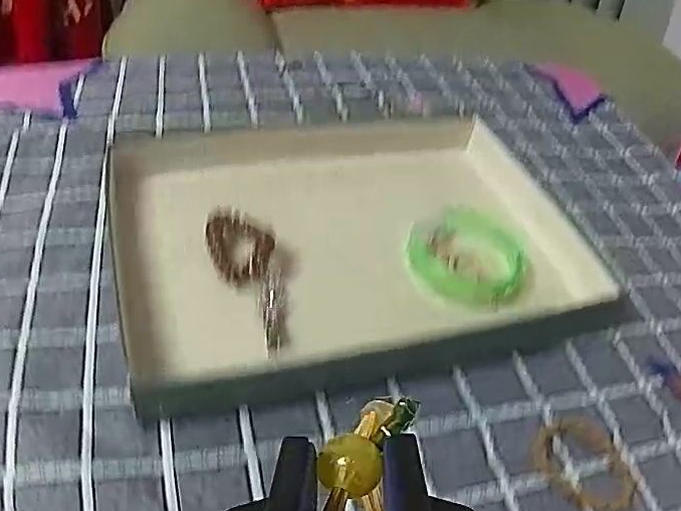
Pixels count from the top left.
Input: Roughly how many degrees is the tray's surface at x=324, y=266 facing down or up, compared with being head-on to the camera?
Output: 48° up
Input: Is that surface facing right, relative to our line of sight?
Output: Yes
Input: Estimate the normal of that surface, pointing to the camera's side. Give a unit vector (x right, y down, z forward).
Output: (0.13, -0.75, -0.65)
